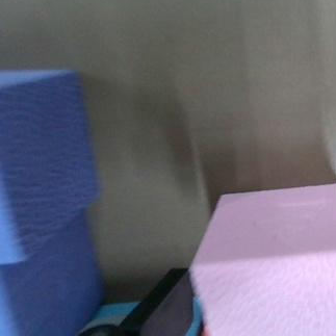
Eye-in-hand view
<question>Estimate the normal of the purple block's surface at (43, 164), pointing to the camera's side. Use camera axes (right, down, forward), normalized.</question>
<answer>x=0.95, y=-0.05, z=-0.31</answer>
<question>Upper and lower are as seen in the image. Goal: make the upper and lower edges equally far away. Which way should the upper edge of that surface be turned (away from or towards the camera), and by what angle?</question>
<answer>Turn it towards the camera by 5 deg</answer>
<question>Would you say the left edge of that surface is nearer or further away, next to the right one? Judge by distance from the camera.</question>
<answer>Nearer</answer>
